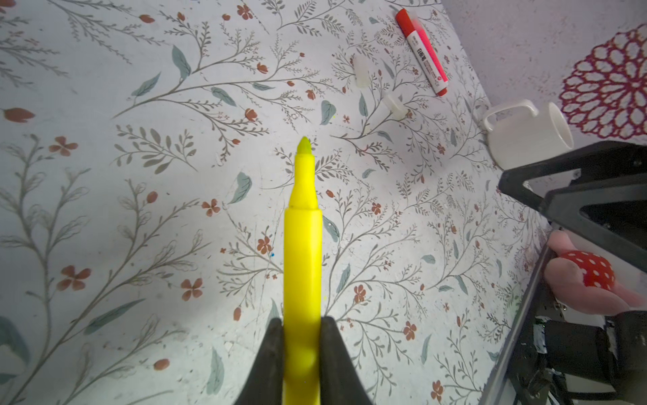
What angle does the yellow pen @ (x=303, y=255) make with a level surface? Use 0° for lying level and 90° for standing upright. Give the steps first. Ends: upper (x=303, y=137); lower (x=301, y=404)
Axis, lower to upper (right, down, forward): [0.00, -1.00, 0.08]
Up: [0.53, -0.24, -0.81]
Result: 10°
